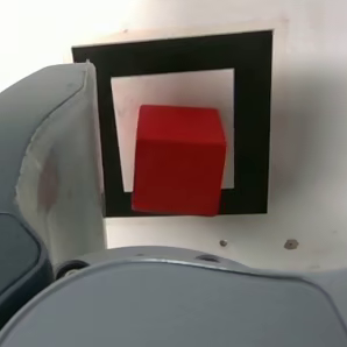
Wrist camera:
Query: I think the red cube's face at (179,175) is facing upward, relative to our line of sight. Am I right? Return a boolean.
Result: False
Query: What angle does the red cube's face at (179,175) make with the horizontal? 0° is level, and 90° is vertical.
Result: 3°.
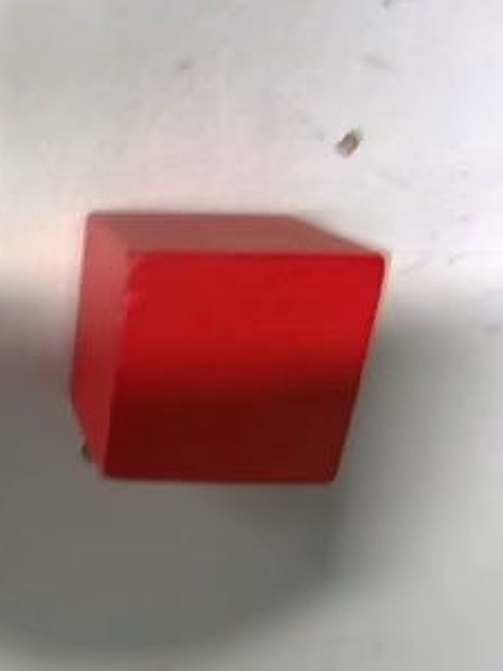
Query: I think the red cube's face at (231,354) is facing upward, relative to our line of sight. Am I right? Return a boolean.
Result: False
